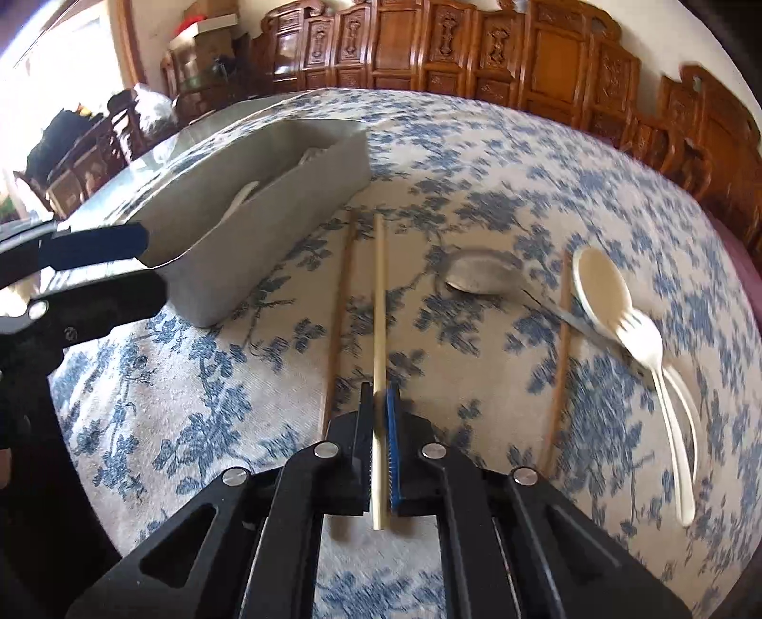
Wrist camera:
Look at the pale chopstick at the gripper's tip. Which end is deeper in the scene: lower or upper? Upper
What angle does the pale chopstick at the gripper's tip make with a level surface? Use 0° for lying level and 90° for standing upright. 4 deg
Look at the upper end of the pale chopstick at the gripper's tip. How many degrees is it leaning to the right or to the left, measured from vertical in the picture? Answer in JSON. {"direction": "none", "degrees": 0}
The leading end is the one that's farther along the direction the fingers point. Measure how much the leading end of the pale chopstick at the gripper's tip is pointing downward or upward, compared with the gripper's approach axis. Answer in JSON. {"direction": "up", "degrees": 36}
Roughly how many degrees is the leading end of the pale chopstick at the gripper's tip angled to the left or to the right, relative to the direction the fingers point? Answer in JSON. {"direction": "none", "degrees": 0}
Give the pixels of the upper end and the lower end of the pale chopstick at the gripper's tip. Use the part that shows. column 380, row 214 and column 379, row 530
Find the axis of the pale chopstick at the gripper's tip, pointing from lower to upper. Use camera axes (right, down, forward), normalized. [0.00, -0.75, 0.66]
